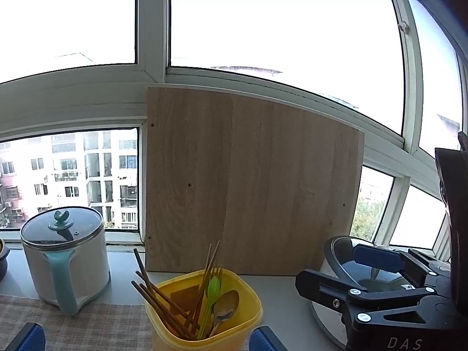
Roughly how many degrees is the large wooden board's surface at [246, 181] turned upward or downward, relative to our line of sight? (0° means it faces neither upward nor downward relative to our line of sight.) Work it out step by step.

Normal (right, down, forward): [0.27, 0.12, -0.95]
Result: 9 deg down.

